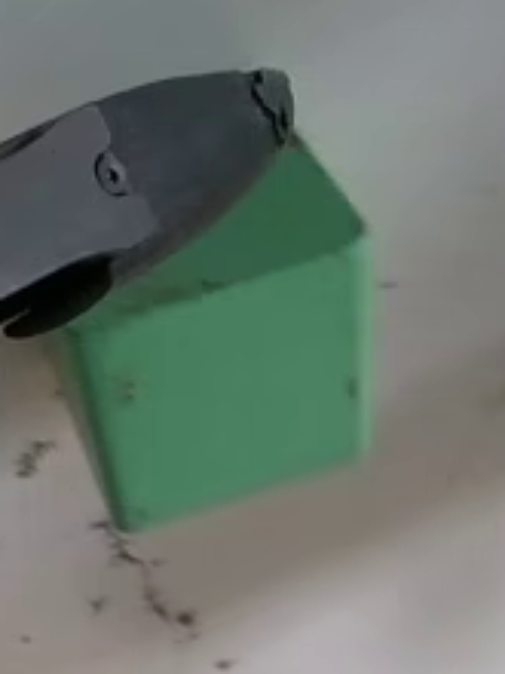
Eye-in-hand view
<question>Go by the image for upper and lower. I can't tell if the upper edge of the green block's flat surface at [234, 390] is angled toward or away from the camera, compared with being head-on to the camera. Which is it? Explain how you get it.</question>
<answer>Normal (right, down, forward): [0.37, 0.60, -0.71]
Result: Toward the camera</answer>
